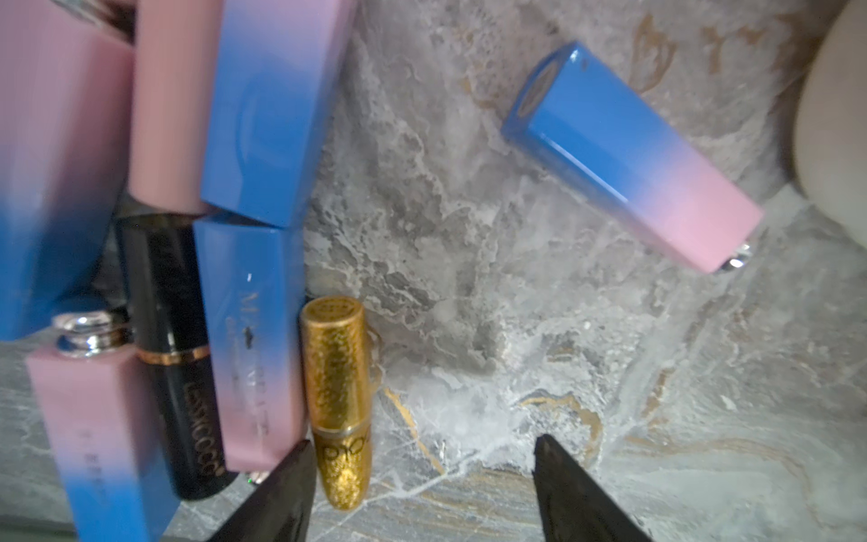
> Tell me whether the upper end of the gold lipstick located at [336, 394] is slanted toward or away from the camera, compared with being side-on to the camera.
toward
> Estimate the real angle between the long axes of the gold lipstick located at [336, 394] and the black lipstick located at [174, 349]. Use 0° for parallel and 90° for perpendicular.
6°
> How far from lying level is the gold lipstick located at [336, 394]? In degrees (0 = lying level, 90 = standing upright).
2°
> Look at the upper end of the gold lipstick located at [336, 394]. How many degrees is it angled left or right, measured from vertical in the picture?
left by 9°
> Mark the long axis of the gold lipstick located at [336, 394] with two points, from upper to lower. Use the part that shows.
[321, 297] and [354, 509]
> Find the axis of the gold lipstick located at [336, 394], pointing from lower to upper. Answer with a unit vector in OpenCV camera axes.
[-0.03, -0.95, -0.31]
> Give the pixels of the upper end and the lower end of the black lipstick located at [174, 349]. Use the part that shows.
[143, 203] and [207, 498]
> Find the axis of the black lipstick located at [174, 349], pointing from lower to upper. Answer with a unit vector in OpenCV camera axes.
[0.07, -0.95, -0.30]
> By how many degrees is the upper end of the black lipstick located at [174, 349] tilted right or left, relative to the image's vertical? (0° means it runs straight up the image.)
left by 12°
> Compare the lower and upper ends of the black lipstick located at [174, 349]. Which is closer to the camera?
upper
